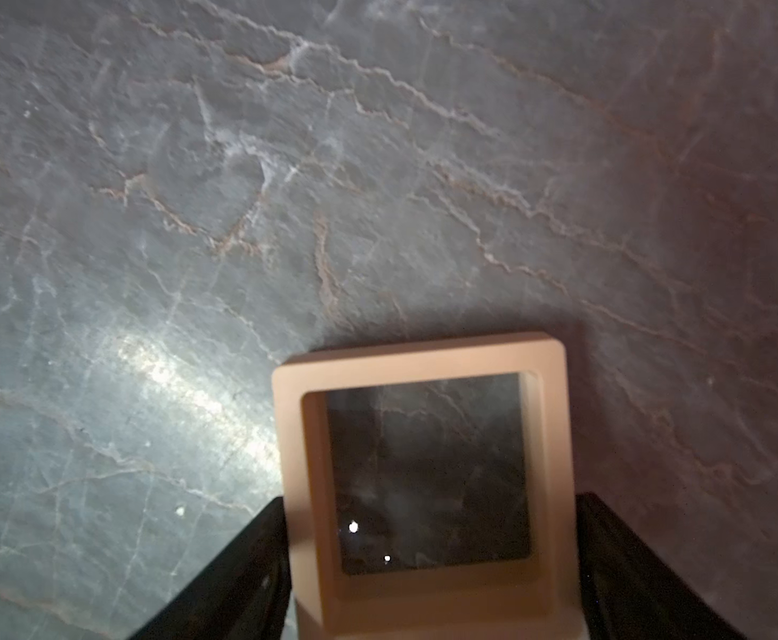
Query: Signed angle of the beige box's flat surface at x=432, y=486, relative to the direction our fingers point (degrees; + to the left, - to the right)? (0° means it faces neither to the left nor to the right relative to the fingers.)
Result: -1
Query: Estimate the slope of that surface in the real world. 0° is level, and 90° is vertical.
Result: 0°
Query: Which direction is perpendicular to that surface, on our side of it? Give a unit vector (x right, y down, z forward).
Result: x=-0.10, y=0.06, z=-0.99
